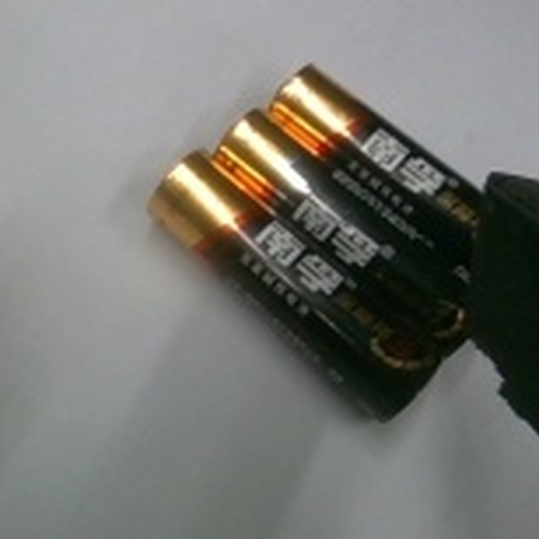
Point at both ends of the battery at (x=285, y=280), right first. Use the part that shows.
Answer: (x=412, y=398) and (x=170, y=173)
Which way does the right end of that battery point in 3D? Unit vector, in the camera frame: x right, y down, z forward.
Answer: (0.72, 0.68, -0.13)
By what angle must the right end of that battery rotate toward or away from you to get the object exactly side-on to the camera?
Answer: turn it away from me by 6 degrees
